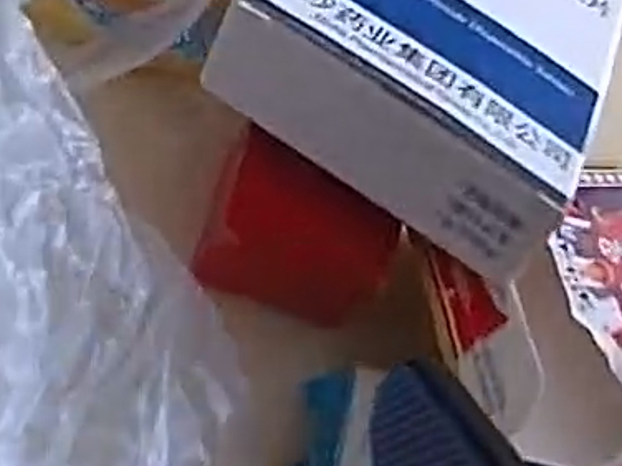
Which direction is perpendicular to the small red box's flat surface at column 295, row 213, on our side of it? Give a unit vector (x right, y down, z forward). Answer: [0.23, -0.20, -0.95]
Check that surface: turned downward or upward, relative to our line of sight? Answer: up
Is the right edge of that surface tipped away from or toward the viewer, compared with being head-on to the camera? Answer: away
